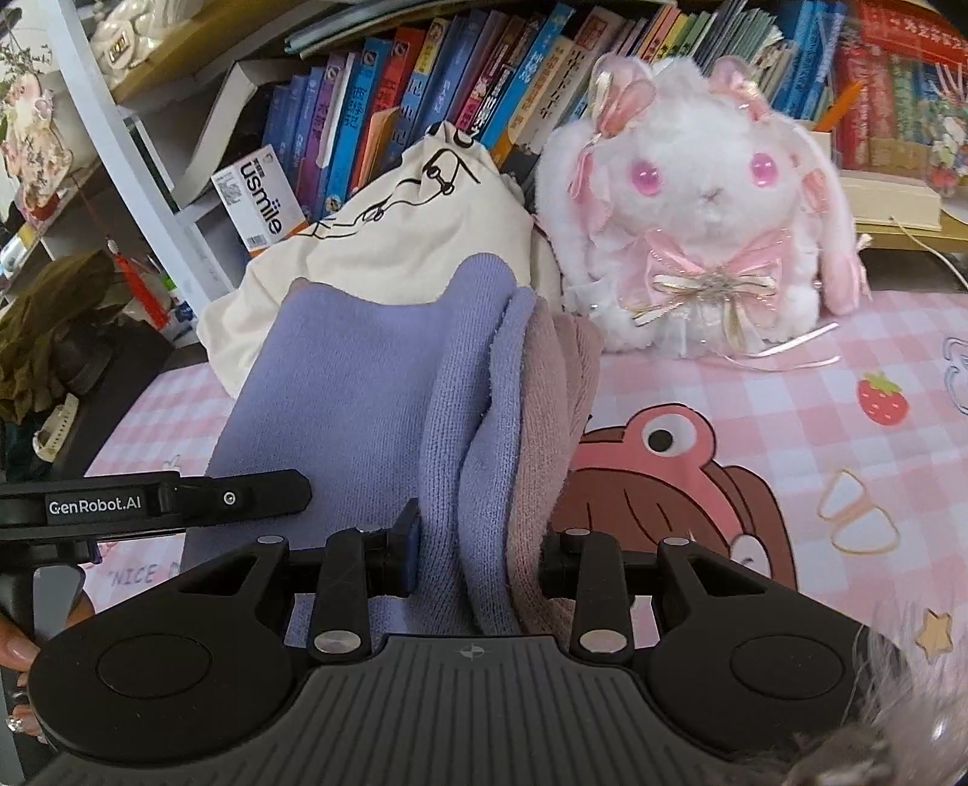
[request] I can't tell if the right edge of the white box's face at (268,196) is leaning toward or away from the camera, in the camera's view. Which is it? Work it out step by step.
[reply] Normal (right, down, forward): [0.89, 0.07, -0.45]
Result: away
